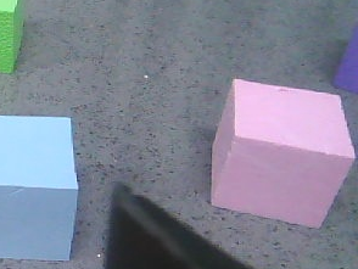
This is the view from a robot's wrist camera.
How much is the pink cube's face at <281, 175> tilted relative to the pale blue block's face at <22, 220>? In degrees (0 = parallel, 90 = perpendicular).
15 deg
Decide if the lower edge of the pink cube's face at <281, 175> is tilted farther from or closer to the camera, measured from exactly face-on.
farther from the camera
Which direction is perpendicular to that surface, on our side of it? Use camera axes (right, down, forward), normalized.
(-0.07, 0.62, -0.78)
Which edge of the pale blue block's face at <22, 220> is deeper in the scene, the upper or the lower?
the lower edge
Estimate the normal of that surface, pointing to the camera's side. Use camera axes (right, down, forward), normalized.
(0.18, 0.65, -0.74)
